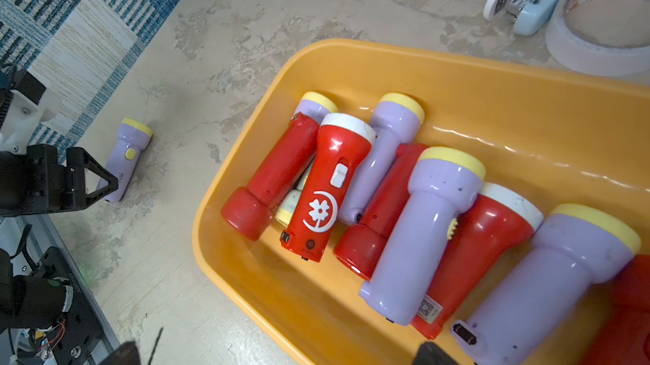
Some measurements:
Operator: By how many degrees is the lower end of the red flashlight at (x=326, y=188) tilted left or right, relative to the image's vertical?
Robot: left by 20 degrees
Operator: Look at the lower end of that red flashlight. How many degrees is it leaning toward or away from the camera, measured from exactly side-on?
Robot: toward by 2 degrees
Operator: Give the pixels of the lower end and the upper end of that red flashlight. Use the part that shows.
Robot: (x=301, y=257) and (x=352, y=116)
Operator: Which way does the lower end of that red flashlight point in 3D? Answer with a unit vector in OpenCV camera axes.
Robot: (-0.35, 0.93, -0.06)
